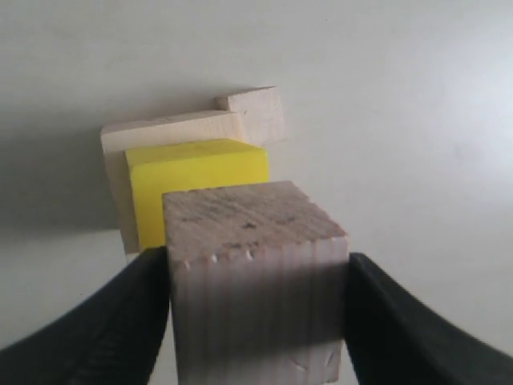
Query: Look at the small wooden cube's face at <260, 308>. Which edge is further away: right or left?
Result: Right
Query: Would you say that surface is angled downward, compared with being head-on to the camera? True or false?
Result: True
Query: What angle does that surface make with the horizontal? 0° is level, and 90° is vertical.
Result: 7°
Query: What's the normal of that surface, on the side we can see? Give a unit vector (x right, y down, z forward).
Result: (0.23, 0.29, -0.93)
